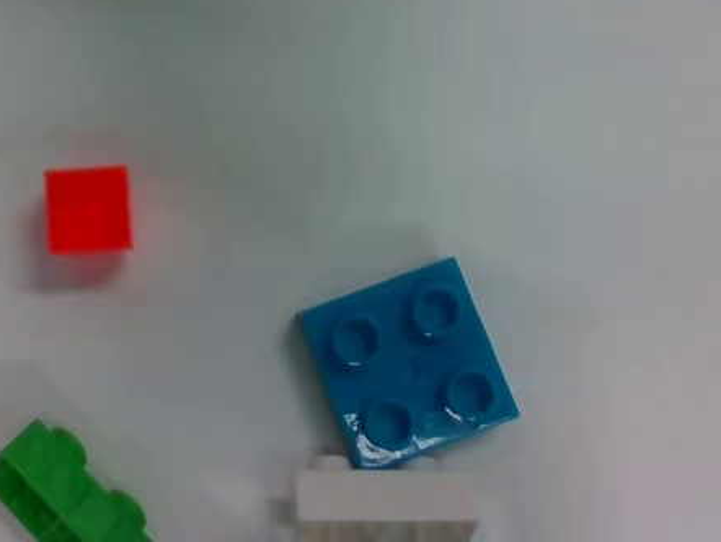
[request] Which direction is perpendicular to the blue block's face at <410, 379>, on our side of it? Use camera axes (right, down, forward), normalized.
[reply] [0.13, -0.08, -0.99]
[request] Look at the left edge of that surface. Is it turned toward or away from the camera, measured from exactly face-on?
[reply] toward the camera
